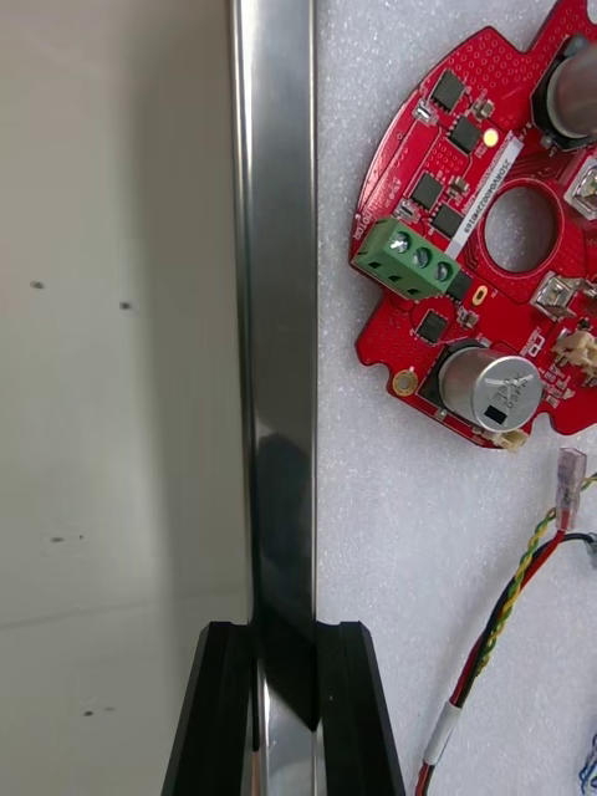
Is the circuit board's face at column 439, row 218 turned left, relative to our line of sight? No
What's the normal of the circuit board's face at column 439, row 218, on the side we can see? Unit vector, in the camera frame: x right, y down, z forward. [0.27, 0.26, -0.93]
